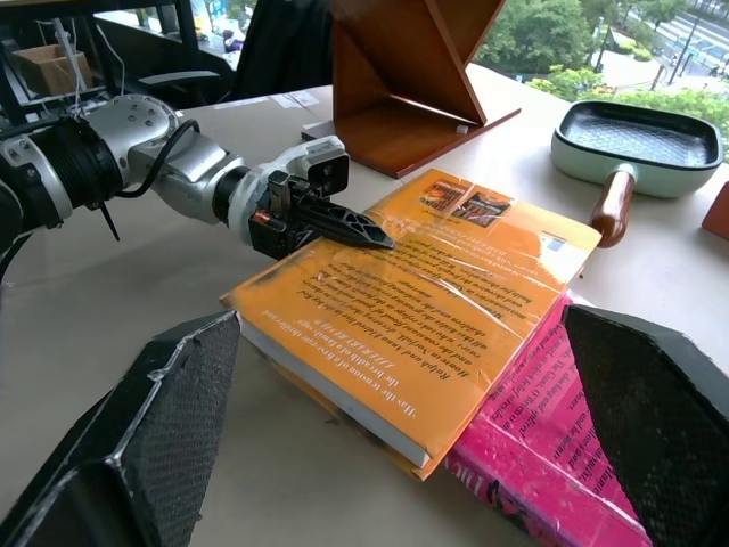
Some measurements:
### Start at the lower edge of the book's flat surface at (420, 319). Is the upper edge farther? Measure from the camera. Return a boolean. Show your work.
Normal (right, down, forward): x=-0.03, y=-0.77, z=-0.64
Result: true

